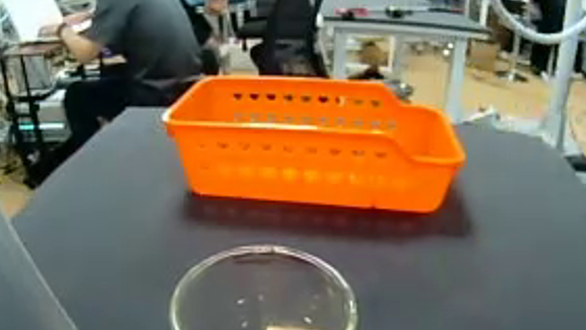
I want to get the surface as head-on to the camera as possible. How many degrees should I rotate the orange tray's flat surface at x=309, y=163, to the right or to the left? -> Turn it 8 degrees to the right.
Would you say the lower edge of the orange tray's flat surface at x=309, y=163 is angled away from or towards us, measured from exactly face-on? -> Away from us.
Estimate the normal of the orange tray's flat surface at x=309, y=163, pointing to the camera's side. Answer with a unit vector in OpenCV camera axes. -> [-0.14, 0.61, -0.78]
